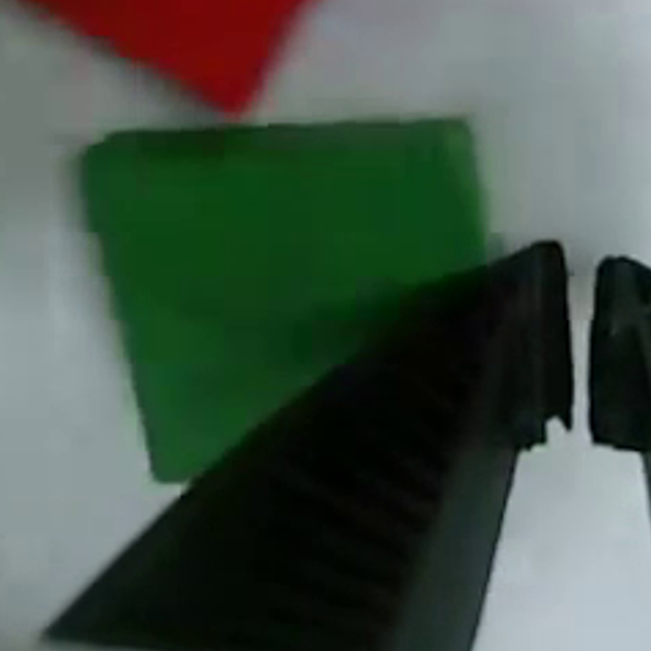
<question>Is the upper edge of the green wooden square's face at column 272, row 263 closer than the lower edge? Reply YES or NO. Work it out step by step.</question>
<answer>Normal (right, down, forward): (-0.19, 0.45, -0.87)
Result: YES</answer>
